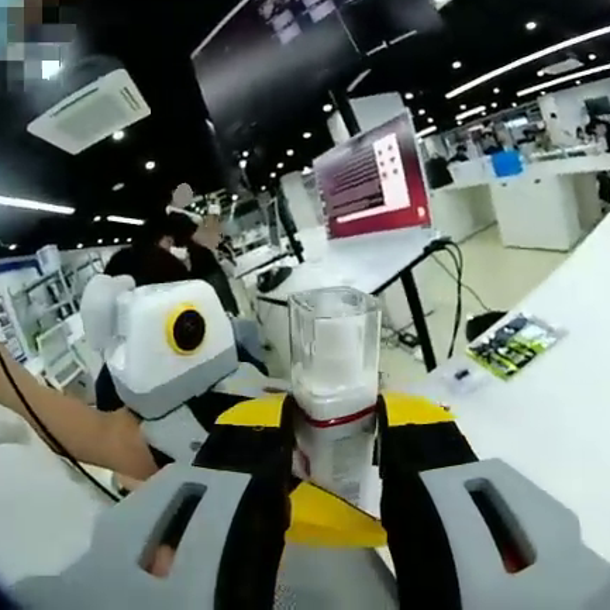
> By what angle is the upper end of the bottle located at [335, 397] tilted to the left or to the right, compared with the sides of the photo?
0 degrees
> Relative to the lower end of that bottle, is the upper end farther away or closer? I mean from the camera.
Closer
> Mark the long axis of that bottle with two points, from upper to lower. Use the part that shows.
[334, 288] and [336, 505]
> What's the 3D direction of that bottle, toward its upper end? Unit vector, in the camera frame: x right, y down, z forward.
[-0.03, -0.96, -0.27]
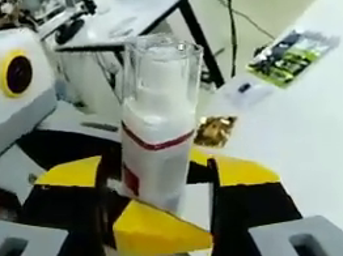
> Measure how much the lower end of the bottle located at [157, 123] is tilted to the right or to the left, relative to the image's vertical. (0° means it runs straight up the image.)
Left by 5 degrees
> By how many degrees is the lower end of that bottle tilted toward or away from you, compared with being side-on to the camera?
Away by 34 degrees
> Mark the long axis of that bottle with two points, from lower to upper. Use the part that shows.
[150, 210] and [164, 35]
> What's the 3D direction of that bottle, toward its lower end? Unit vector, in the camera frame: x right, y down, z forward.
[-0.09, 0.85, 0.52]
